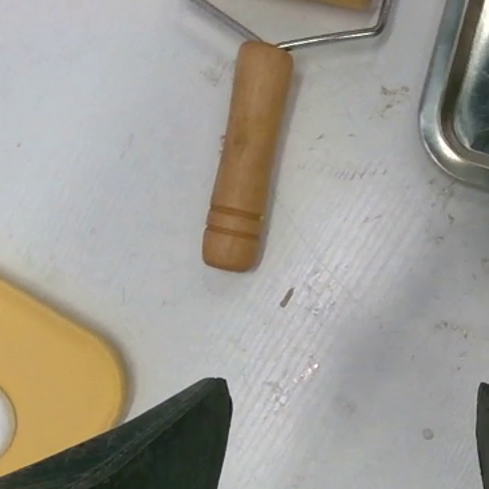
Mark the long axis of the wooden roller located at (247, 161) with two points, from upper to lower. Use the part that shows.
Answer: (268, 44) and (227, 270)
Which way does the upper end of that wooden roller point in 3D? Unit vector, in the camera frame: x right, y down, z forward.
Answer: [0.19, -0.98, -0.01]
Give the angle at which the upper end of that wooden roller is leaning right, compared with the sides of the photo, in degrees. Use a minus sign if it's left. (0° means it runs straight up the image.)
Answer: 10
